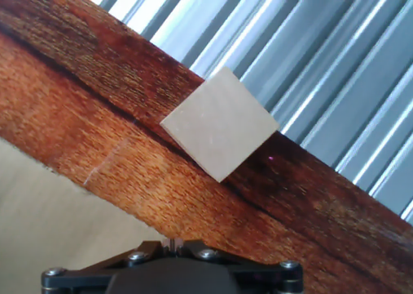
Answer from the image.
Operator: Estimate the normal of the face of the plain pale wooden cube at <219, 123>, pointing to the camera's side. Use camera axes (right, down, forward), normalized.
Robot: x=0.24, y=0.08, z=-0.97
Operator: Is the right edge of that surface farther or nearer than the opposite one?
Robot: Farther
